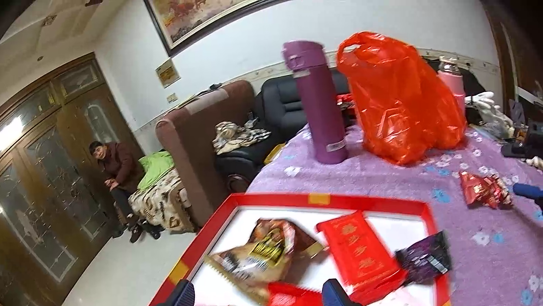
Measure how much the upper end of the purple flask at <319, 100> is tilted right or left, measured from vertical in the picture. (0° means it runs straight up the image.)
19 degrees left

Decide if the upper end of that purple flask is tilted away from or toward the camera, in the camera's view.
toward

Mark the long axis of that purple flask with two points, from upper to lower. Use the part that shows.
<295, 40> and <337, 163>

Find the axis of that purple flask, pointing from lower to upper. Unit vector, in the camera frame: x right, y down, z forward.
(-0.36, -0.87, -0.34)

